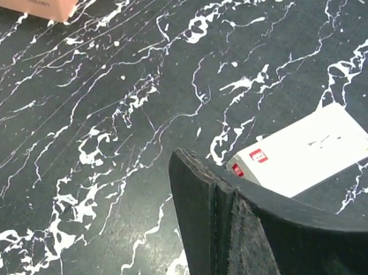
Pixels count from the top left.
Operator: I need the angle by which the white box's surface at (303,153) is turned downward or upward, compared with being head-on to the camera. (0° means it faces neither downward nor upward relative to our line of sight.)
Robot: Up by 24 deg.
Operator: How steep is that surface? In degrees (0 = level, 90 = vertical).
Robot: 1 deg.
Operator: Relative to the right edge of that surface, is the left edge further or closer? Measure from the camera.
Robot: Closer.
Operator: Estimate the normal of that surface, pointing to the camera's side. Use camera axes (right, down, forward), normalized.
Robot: (0.14, -0.40, -0.90)
